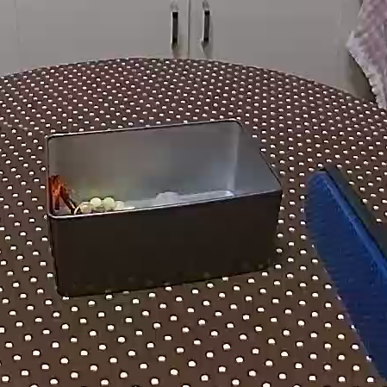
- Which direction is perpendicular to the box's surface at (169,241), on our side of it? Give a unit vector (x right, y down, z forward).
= (0.26, 0.58, -0.77)
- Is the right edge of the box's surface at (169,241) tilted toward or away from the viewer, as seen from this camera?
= Away
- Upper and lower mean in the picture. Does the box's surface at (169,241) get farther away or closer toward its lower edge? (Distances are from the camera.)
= Farther away
